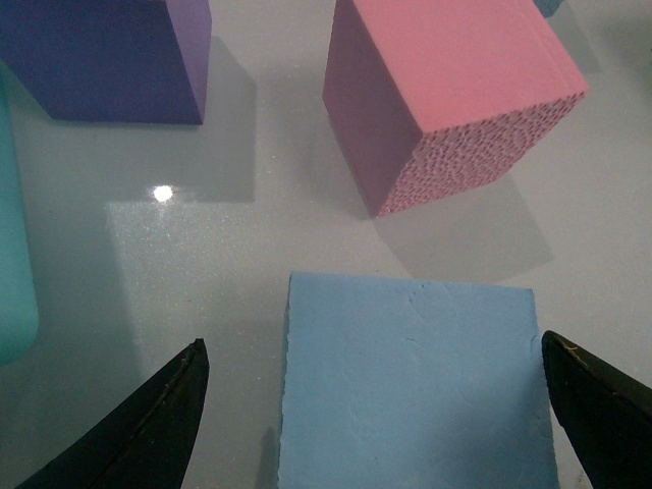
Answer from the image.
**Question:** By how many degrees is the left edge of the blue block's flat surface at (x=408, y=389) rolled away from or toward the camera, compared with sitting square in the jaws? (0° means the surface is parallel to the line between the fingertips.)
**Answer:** 4° toward

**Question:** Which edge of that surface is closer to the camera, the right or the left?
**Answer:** left

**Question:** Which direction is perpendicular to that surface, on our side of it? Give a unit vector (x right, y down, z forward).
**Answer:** [0.09, -0.35, -0.93]

